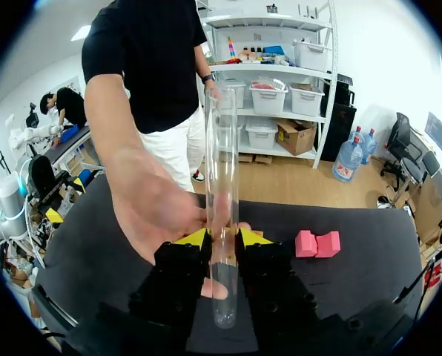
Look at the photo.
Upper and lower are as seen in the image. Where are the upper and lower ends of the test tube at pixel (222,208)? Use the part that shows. (221,85) and (225,328)
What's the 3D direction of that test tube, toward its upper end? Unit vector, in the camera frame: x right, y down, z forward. [-0.01, -1.00, 0.01]
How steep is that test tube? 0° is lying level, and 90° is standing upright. 46°
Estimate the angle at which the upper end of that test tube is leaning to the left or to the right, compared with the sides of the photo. 1° to the left
